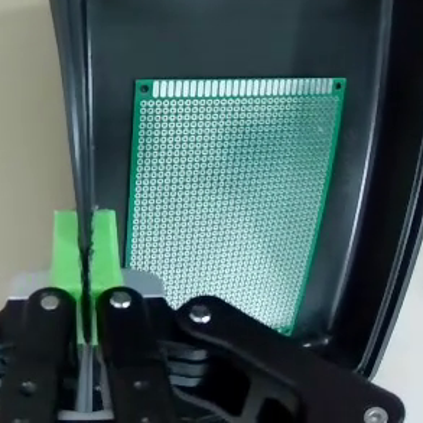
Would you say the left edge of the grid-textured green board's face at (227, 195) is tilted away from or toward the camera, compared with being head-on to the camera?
toward the camera
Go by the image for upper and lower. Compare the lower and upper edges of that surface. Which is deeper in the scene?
the lower edge
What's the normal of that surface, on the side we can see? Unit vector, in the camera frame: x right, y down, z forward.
(0.33, 0.47, -0.82)
